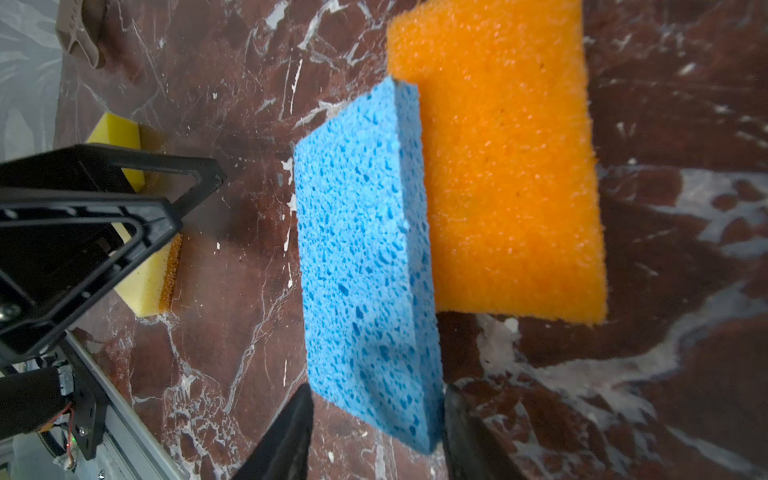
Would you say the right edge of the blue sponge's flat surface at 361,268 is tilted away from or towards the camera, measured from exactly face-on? Towards the camera.
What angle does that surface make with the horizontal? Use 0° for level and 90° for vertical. 17°.
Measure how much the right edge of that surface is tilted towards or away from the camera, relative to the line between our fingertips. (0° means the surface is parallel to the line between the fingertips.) Towards the camera by 47°.
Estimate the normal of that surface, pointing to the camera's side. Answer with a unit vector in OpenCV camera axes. (-0.69, 0.03, -0.72)
